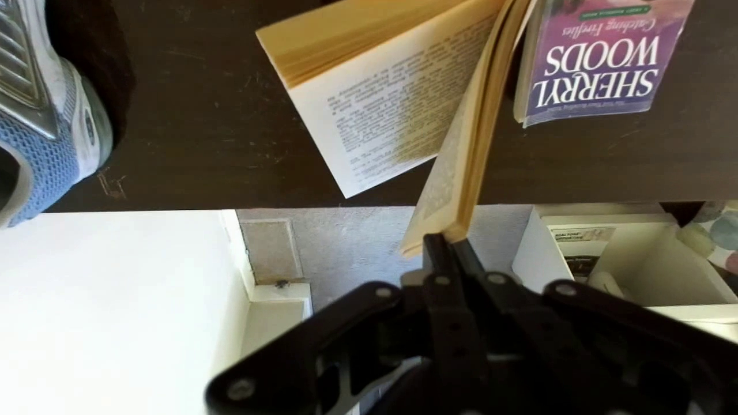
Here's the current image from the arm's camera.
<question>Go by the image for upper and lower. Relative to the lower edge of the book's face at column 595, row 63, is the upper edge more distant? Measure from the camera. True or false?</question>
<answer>false</answer>
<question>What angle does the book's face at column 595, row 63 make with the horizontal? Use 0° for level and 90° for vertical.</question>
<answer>2°</answer>
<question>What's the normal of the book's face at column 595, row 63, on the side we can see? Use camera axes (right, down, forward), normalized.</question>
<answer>[0.05, 0.67, -0.74]</answer>
